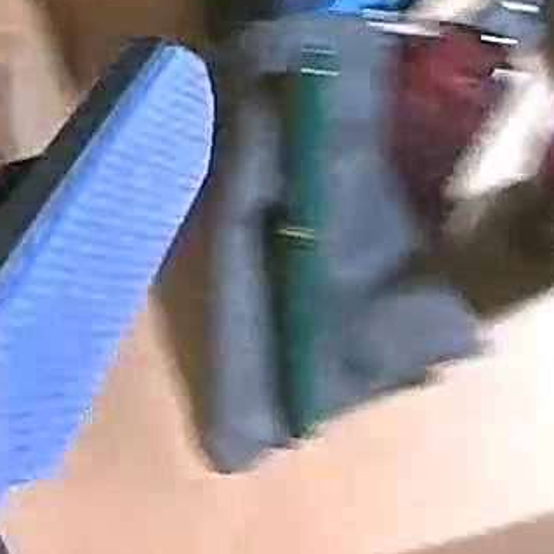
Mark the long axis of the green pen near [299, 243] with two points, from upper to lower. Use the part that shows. [307, 47] and [298, 436]
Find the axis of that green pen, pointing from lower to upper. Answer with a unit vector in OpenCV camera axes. (0.04, -0.94, -0.33)
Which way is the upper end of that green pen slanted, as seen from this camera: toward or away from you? toward
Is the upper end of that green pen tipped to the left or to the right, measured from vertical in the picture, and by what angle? right by 1°
